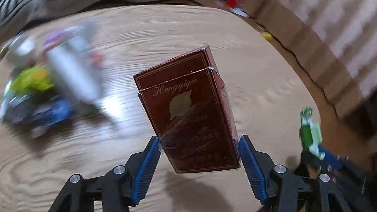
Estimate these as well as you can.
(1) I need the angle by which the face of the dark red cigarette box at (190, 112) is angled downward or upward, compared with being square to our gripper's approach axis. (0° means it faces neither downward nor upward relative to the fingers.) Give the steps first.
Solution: Normal (right, down, forward): x=-0.20, y=0.32, z=-0.93
Fingers: x=0.05, y=-0.31, z=0.95
Result: 1 deg down
